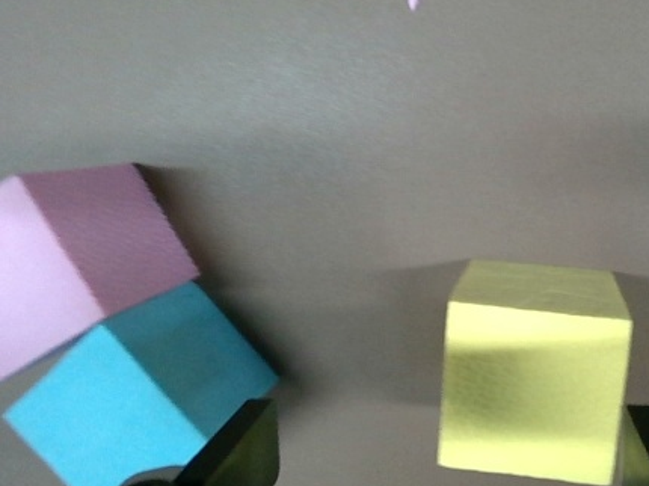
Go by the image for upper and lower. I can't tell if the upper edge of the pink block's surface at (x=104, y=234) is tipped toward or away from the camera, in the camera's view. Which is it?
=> Away.
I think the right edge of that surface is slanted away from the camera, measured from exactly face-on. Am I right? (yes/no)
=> Yes.
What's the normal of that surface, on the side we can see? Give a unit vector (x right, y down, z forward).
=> (0.80, -0.43, -0.42)
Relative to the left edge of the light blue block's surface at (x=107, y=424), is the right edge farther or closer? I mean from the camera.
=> Closer.
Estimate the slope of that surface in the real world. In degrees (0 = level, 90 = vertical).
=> 0°.
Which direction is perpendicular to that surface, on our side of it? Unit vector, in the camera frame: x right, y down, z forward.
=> (-0.35, 0.20, -0.92)
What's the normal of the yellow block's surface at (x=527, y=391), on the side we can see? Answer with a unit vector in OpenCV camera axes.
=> (-0.36, 0.20, -0.91)
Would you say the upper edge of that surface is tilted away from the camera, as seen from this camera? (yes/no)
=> No.
